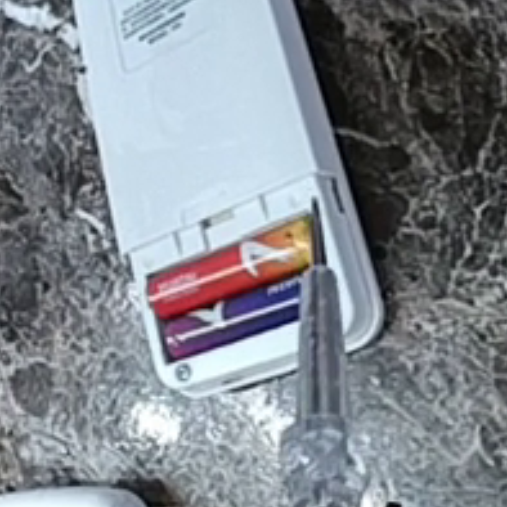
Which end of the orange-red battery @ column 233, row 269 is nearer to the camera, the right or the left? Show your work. Ends: left column 148, row 301; right column 317, row 237
Axis, right to left (right, down, forward): (-0.84, 0.33, 0.43)
Result: Right.
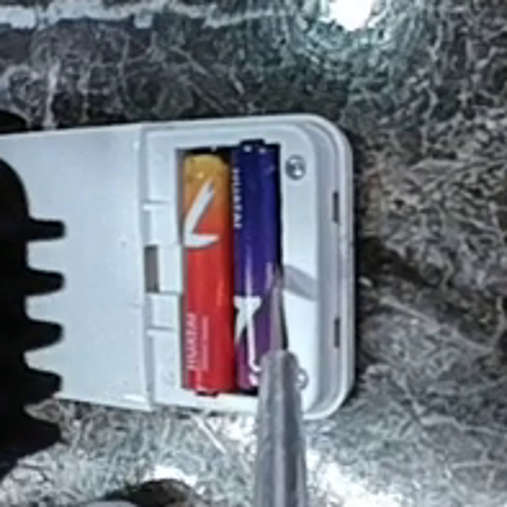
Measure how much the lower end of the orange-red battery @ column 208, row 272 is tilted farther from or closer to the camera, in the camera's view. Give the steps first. Ends: lower column 210, row 392; upper column 207, row 152
Axis, upper to lower (right, down, forward): (0.01, 1.00, 0.08)
Result: Farther by 6 degrees.
